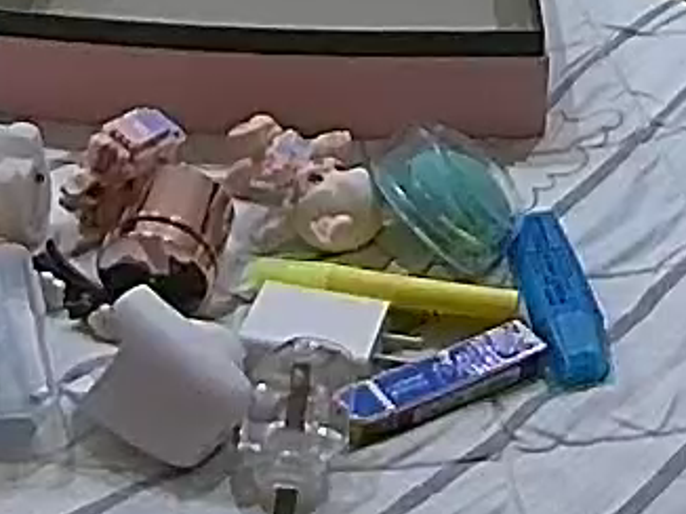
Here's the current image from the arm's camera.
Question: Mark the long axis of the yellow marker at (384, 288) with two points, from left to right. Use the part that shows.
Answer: (250, 260) and (518, 310)

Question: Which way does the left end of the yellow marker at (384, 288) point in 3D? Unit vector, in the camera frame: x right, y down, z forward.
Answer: x=-0.97, y=-0.21, z=0.15

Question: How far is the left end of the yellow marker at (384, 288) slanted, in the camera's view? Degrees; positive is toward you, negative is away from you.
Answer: -7

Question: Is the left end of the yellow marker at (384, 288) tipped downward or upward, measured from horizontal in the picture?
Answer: upward

